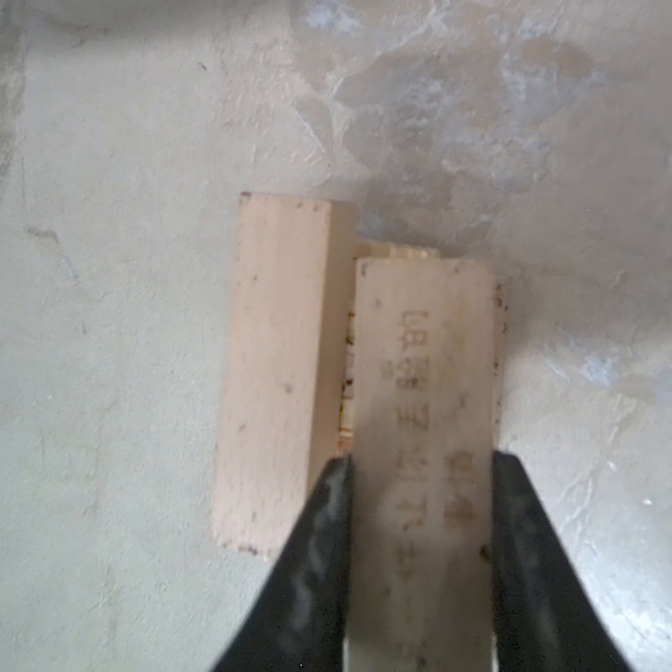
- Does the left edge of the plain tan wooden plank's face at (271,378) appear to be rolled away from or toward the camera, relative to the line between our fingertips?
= away from the camera
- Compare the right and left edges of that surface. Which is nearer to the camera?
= the right edge
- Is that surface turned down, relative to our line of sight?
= yes
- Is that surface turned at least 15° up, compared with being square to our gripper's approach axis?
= yes
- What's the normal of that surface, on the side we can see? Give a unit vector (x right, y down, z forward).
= [-0.43, 0.17, -0.89]
